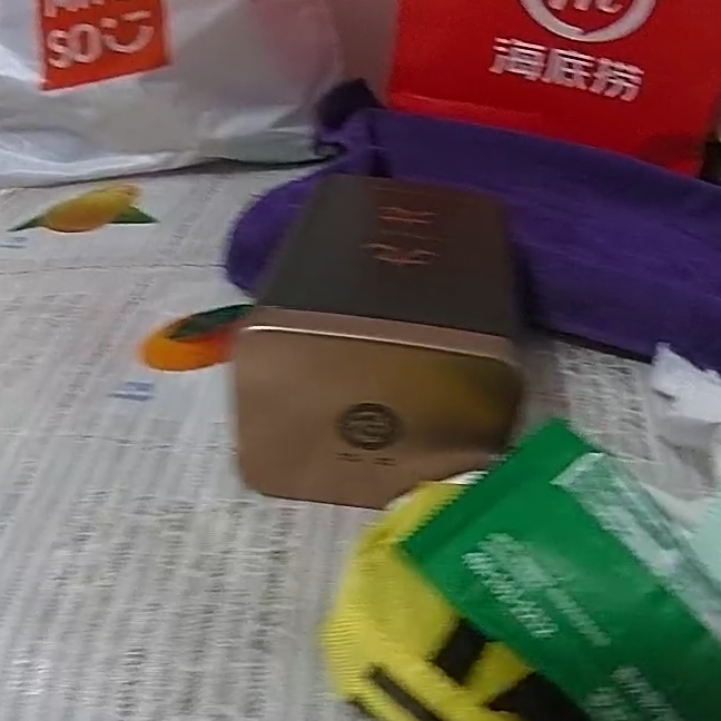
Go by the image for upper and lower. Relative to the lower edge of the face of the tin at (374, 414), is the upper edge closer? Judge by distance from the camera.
Yes
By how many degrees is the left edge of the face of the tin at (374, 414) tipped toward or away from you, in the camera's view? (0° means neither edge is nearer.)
Away by 7°
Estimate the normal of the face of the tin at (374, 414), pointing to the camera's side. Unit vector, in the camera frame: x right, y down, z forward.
(-0.11, 0.53, -0.84)
